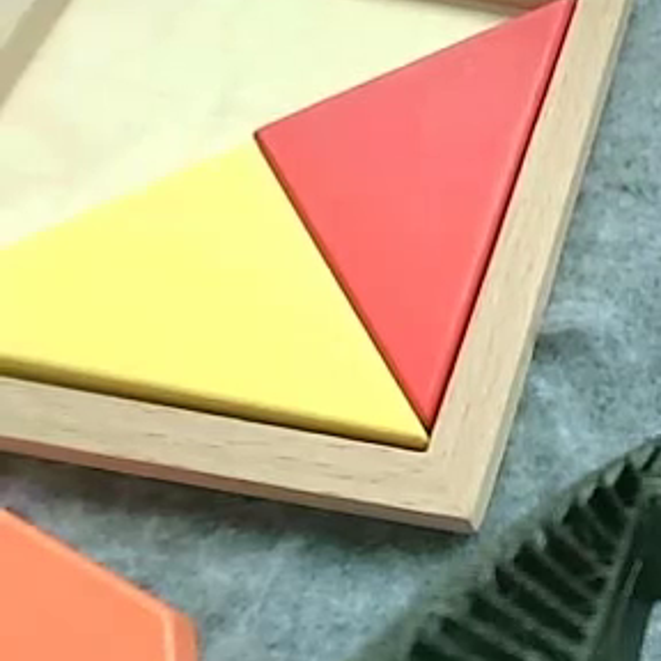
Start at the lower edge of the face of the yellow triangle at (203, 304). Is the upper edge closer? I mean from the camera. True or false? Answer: False
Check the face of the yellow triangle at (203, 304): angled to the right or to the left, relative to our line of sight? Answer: To the left
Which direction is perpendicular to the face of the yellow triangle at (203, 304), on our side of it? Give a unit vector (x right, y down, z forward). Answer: [-0.25, -0.45, -0.86]
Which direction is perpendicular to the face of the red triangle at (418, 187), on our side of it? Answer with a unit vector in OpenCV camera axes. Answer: [-0.25, -0.45, -0.86]
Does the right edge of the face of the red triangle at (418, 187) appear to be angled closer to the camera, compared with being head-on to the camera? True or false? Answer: True
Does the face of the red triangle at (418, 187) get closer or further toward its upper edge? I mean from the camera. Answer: Further
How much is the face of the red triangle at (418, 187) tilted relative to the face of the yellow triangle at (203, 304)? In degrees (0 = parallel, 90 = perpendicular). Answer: 0°
